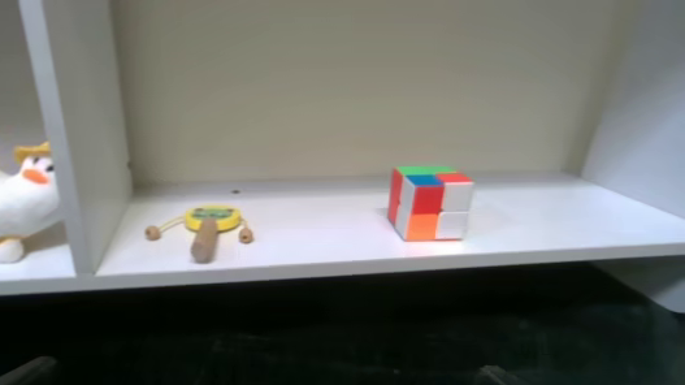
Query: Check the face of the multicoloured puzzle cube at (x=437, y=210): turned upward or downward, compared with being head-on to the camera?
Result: downward
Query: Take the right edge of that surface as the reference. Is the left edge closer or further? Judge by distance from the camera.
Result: closer
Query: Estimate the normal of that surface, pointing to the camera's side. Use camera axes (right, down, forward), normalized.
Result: x=0.27, y=0.31, z=-0.91
